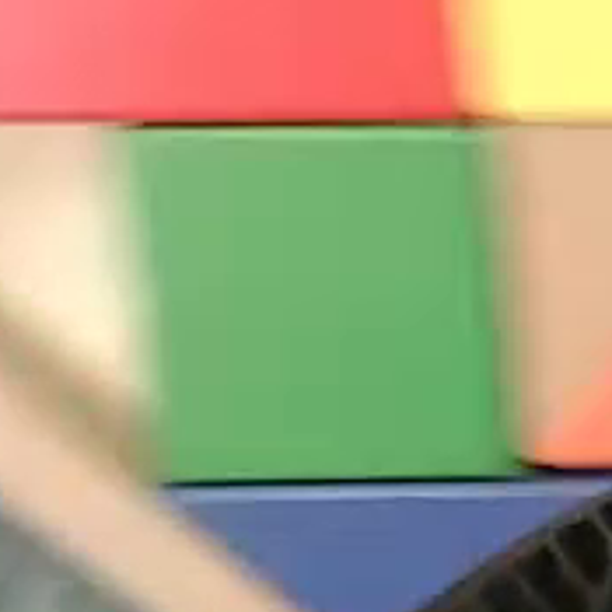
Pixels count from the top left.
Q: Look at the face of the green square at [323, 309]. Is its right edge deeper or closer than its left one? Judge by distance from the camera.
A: closer
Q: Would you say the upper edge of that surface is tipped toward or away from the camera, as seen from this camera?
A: toward
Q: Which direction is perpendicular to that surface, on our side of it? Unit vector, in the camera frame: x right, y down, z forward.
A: x=-0.26, y=0.26, z=-0.93
